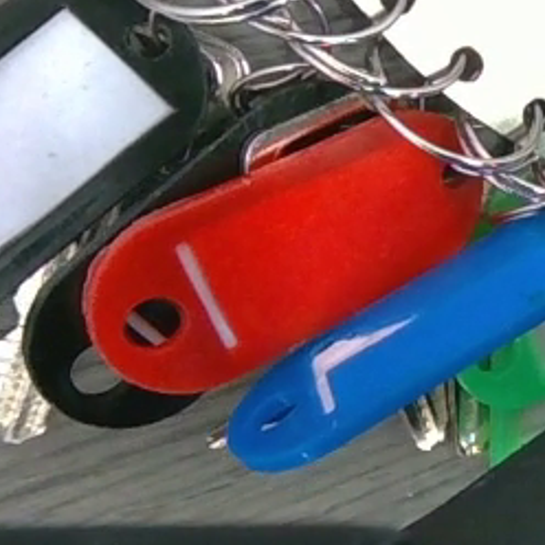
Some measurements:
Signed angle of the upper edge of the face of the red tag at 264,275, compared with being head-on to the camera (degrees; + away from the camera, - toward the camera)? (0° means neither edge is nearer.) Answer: -14
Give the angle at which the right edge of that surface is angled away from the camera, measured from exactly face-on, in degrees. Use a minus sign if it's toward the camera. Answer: 13
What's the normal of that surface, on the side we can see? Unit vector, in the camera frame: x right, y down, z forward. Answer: (0.22, 0.23, -0.95)
